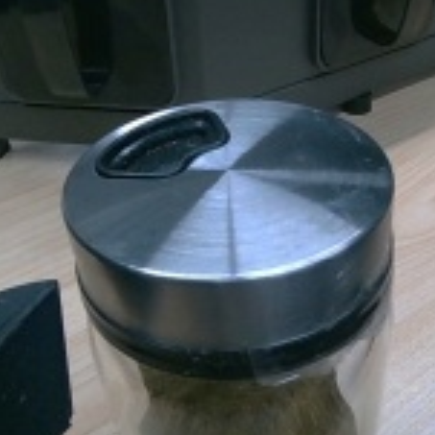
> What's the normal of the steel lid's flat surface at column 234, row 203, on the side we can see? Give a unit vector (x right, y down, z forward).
[-0.09, -0.81, -0.57]
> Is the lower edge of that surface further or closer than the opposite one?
closer
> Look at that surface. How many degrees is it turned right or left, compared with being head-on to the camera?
7 degrees left
